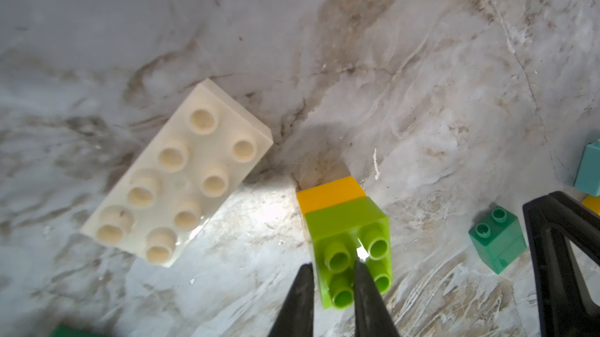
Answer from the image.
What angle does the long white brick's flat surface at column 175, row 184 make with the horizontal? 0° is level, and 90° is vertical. 1°
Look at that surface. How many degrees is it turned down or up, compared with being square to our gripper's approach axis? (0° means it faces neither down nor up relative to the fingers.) 6° up
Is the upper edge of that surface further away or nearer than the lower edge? Nearer
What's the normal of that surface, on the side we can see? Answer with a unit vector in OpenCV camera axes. x=0.18, y=0.43, z=-0.89
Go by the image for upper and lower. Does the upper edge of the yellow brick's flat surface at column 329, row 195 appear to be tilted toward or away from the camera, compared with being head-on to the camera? Away
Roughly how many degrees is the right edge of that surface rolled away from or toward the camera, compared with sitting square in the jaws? 5° toward
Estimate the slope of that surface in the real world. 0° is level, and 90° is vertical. 90°
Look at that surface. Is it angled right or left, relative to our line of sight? Left
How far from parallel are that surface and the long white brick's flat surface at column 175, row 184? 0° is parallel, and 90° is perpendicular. 89°
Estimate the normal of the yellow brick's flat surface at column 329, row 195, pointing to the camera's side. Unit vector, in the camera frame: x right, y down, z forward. x=-0.16, y=-0.88, z=-0.45
